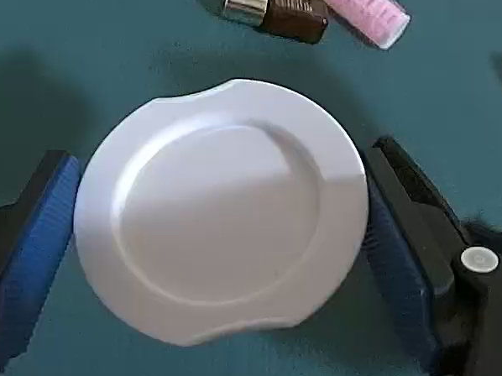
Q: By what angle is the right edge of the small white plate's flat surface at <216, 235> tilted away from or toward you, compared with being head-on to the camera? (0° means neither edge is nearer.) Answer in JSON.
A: {"direction": "toward", "degrees": 9}
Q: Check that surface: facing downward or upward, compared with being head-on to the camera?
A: Up
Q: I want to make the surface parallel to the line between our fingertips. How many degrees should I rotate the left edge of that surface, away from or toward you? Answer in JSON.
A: {"turn": "toward", "degrees": 10}
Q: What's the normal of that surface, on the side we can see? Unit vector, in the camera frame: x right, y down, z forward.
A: (-0.10, -0.33, -0.94)
